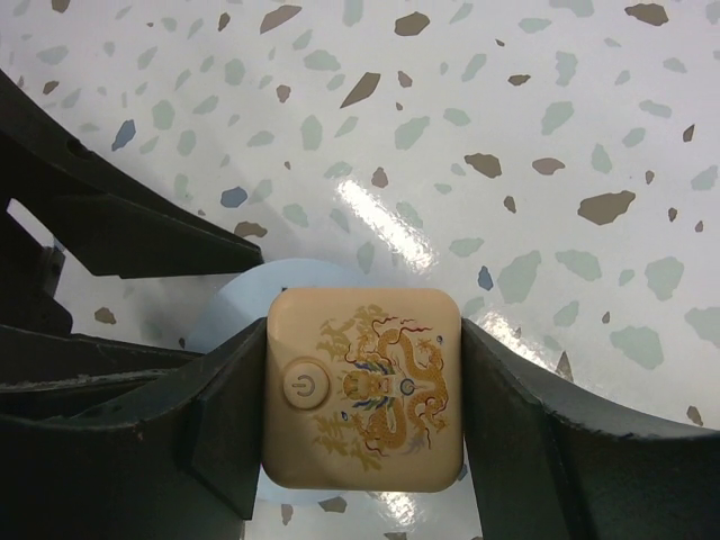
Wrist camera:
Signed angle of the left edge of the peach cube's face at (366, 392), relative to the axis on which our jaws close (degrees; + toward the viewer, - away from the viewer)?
-1
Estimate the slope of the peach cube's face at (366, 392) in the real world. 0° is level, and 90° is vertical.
11°
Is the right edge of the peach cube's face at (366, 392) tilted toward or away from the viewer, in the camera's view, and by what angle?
1° toward
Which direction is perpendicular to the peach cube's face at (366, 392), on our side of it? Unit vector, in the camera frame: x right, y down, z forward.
[-0.04, -0.20, -0.98]
